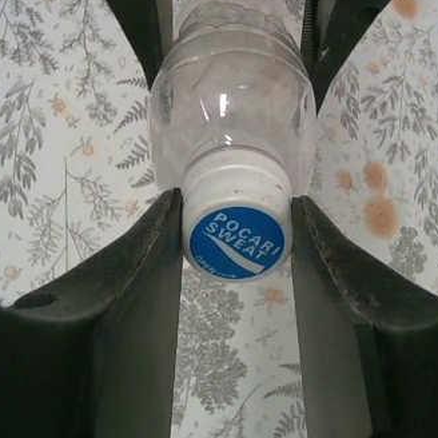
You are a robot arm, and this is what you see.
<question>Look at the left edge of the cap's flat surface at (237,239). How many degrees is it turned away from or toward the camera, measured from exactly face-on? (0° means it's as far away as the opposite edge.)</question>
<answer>2 degrees toward</answer>
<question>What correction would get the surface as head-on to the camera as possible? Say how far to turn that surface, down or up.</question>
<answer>turn it 36 degrees up</answer>
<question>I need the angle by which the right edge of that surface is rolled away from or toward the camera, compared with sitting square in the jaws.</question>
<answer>3 degrees away</answer>
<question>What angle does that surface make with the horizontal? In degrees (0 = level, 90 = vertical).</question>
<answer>46 degrees</answer>
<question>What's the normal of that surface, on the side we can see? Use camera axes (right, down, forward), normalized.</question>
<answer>[0.00, 0.56, -0.83]</answer>
